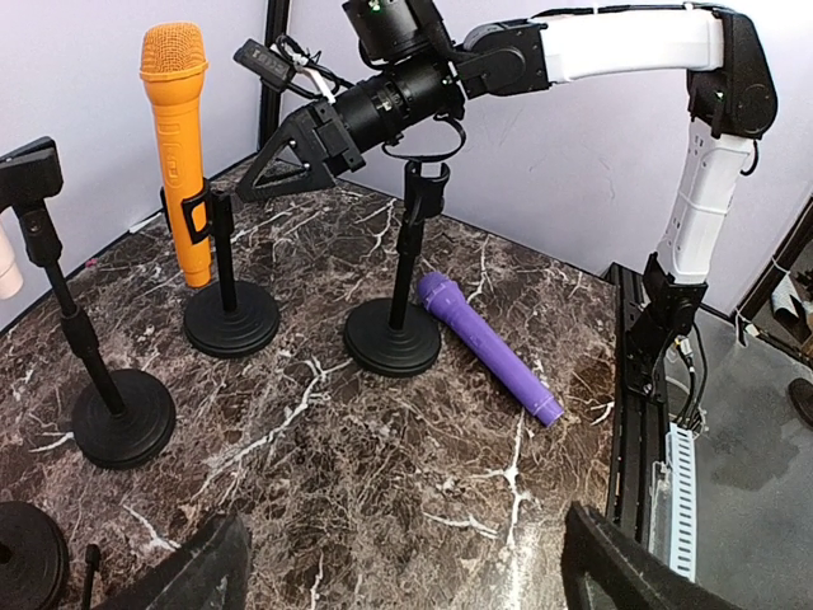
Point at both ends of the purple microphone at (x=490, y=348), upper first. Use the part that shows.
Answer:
(x=422, y=278) and (x=556, y=420)
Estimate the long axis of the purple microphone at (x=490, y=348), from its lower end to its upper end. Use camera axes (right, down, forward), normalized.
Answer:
[-0.60, -0.66, 0.45]
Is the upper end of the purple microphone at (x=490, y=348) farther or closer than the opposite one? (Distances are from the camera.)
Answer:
farther
